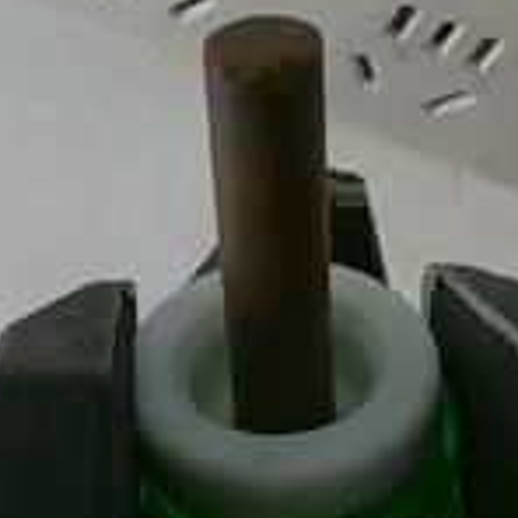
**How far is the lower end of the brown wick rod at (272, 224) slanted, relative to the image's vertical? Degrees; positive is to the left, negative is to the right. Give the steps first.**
Ends: lower (284, 432); upper (260, 18)
Result: -3

